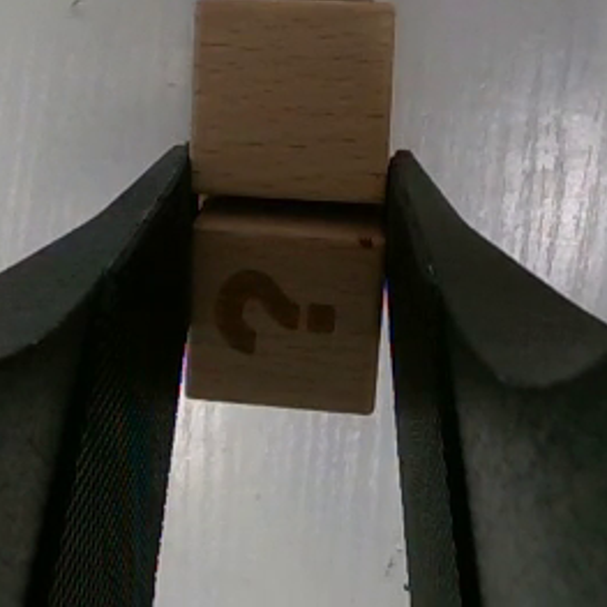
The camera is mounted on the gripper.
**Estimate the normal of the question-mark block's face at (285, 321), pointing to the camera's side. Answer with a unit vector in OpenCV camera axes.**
(-0.11, 0.35, -0.93)

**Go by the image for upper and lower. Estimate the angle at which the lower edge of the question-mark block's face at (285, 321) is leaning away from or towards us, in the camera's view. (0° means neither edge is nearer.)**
away by 22°

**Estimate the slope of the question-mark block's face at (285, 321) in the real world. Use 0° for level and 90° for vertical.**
5°

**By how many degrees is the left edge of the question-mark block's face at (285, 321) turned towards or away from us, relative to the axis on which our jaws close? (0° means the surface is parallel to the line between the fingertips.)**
away by 4°

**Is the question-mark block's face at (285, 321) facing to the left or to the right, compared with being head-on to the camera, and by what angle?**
left by 8°

